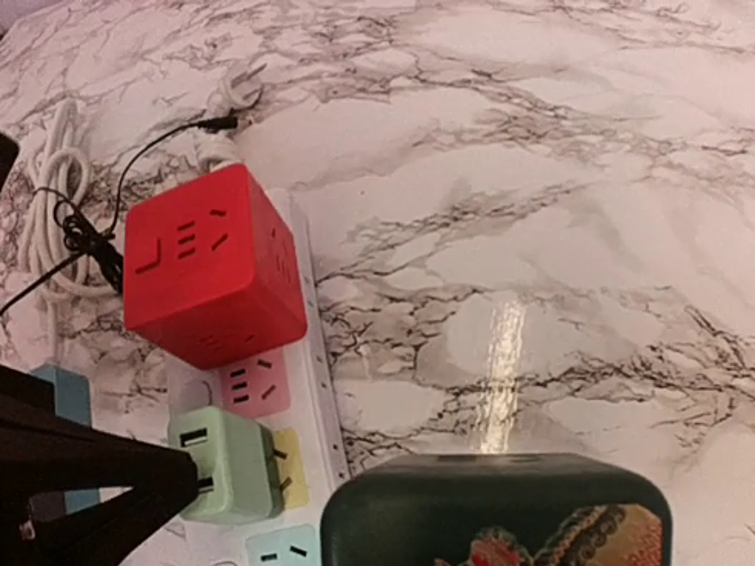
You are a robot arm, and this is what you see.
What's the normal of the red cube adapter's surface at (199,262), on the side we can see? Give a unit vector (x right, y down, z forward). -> (-0.20, -0.41, -0.89)
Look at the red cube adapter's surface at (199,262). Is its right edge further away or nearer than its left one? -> Nearer
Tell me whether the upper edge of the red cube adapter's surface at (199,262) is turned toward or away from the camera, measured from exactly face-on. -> Away from the camera
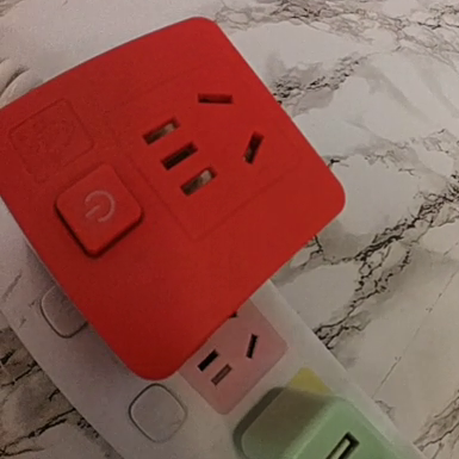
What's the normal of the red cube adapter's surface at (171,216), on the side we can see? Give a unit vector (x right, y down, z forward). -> (0.28, -0.29, -0.91)
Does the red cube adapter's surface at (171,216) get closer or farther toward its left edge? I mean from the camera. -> Closer
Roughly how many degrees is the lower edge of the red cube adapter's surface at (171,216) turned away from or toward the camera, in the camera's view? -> 19° toward the camera
